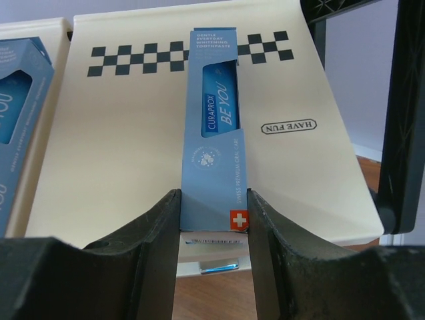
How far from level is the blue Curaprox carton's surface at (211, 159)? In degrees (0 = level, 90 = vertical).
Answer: 4 degrees.
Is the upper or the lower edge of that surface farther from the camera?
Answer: Upper.
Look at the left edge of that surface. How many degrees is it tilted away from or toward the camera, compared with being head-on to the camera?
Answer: 0 degrees.
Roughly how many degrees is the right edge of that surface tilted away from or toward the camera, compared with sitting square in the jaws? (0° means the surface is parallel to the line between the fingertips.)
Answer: 1 degree away.
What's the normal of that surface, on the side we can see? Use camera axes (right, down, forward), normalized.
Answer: x=0.00, y=-0.47, z=-0.88
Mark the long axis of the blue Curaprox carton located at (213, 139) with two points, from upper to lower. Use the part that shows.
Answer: (210, 28) and (217, 243)
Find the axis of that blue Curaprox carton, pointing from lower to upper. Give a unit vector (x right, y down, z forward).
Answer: x=-0.02, y=-0.87, z=0.49
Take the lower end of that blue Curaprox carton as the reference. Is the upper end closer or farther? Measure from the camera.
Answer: Farther.
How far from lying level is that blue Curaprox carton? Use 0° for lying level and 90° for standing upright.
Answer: 2 degrees.
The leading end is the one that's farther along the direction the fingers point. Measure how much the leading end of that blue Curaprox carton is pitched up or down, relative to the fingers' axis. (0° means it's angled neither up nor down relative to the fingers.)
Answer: 12 degrees up.
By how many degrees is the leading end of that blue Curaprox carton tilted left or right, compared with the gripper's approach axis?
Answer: 2 degrees left.
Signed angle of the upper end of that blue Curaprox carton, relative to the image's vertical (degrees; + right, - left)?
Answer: -2
